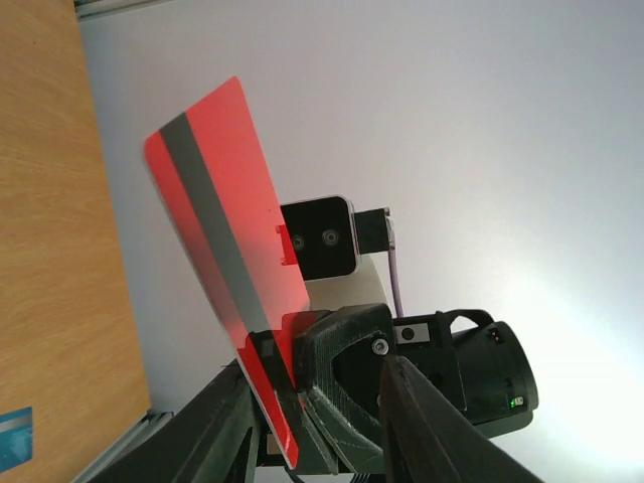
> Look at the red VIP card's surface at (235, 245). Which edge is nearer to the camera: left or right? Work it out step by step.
Normal (right, down, forward): x=0.97, y=-0.15, z=-0.19
Result: left
